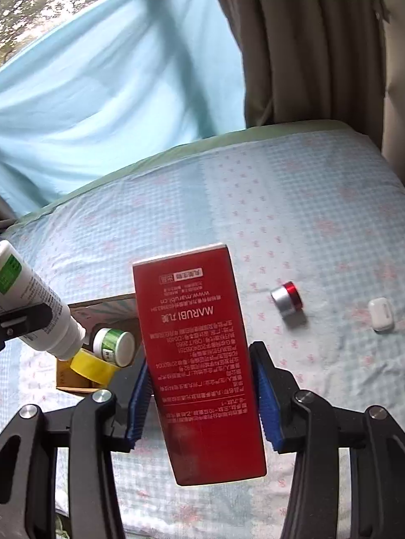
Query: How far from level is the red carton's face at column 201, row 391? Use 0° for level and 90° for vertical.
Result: 20°
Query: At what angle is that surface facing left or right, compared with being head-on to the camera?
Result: 7° left
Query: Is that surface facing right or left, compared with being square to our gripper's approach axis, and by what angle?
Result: 8° left
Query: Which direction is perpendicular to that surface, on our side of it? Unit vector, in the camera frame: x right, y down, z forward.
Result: [-0.11, -0.19, -0.98]
